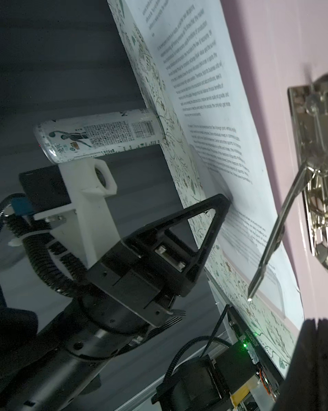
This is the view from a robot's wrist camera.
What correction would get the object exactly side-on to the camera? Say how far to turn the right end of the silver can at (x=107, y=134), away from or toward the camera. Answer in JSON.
{"turn": "none", "degrees": 0}
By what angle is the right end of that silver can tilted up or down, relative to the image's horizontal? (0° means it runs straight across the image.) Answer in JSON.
{"direction": "up", "degrees": 10}
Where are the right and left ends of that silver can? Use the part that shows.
(x=160, y=124) and (x=40, y=145)
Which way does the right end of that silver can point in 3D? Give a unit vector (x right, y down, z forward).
[0.93, -0.36, 0.07]
